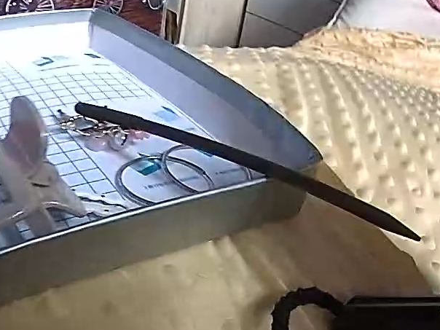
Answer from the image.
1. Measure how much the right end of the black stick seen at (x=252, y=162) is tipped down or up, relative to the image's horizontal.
21 degrees down.
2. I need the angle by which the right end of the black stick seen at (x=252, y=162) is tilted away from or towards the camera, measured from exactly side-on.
31 degrees towards.
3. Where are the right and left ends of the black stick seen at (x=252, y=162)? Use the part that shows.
(x=420, y=240) and (x=75, y=106)
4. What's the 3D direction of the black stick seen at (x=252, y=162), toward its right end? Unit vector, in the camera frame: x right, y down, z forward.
(0.81, 0.30, -0.50)
